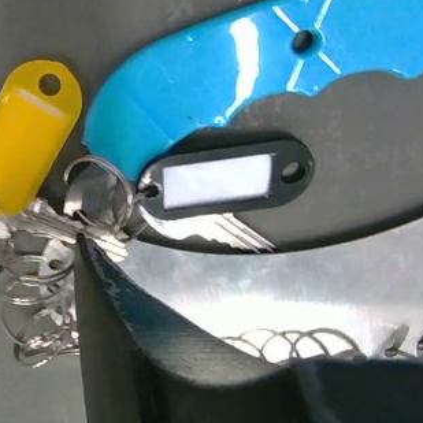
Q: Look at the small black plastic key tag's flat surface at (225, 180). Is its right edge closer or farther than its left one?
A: Farther.
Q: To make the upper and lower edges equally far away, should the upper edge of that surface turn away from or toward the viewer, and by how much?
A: Turn it away from the viewer by 29 degrees.
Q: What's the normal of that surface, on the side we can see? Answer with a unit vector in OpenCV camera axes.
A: x=0.24, y=0.52, z=-0.82
